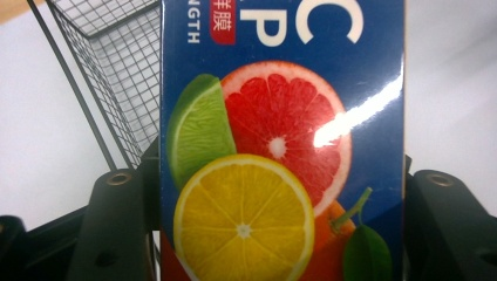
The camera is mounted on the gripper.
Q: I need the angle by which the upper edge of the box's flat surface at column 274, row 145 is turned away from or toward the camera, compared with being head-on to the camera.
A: 0 degrees
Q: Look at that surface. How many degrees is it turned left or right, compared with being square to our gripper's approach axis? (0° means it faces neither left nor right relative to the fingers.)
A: right by 1 degree
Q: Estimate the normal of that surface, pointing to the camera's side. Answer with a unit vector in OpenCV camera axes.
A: (0.02, -0.02, -1.00)
